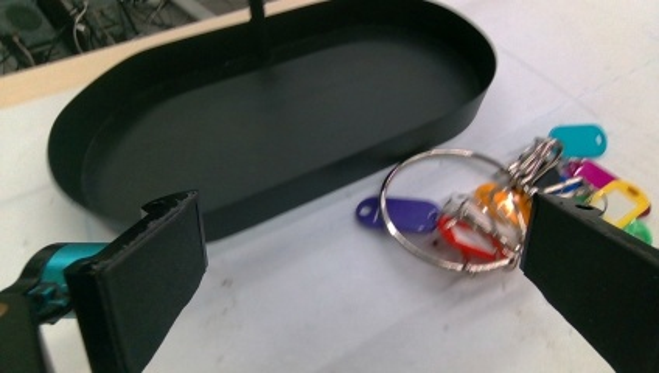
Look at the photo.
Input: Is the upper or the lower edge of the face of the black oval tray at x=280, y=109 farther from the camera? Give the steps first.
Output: Normal (right, down, forward): (-0.01, -0.56, -0.83)
Result: Upper
